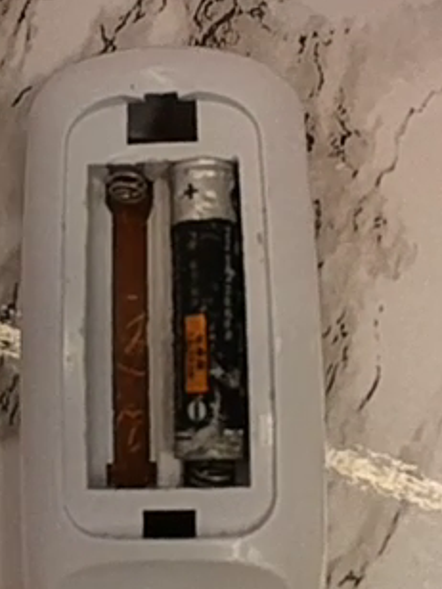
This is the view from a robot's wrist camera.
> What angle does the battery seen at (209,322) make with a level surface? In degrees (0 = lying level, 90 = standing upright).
0°
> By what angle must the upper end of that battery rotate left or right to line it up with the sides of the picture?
turn it right by 2°
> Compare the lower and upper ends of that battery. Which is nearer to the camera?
lower
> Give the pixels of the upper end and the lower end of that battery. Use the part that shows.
(202,157) and (214,486)
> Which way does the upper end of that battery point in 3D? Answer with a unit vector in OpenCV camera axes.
x=-0.04, y=-0.98, z=0.21
